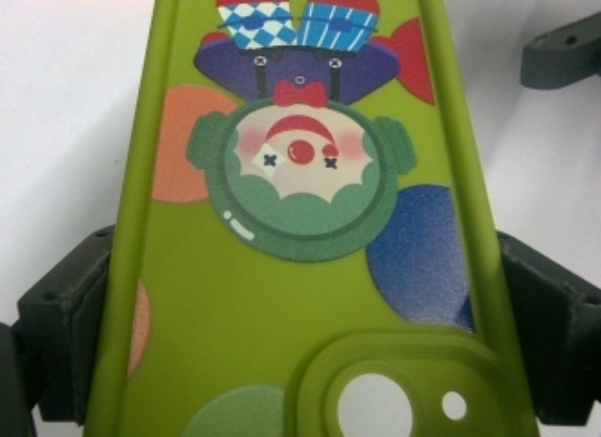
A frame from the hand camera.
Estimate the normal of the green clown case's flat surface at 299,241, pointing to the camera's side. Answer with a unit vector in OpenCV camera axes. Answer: [0.11, -0.38, -0.92]
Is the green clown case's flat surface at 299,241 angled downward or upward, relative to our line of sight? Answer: up
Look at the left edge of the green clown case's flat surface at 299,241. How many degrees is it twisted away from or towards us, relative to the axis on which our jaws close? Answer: 1° towards
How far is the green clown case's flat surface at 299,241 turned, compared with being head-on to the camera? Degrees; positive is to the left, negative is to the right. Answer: -6
